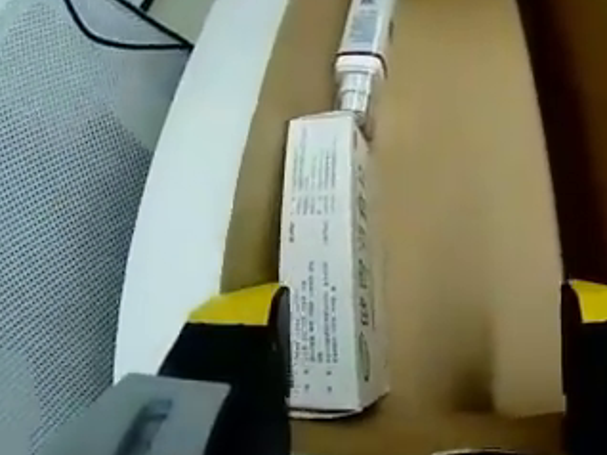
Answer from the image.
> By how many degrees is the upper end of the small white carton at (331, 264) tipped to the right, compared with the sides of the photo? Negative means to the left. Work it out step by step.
Ends: upper (328, 111); lower (343, 415)
Result: -3
